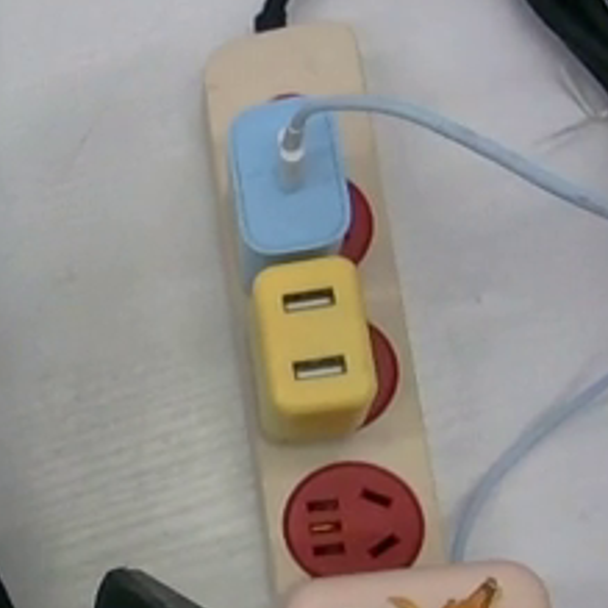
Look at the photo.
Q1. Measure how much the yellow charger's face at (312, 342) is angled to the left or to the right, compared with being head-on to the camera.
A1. to the right by 3 degrees

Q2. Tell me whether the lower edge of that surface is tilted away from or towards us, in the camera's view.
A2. towards us

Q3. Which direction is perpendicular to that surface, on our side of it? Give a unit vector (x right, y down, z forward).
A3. (0.03, -0.29, -0.96)

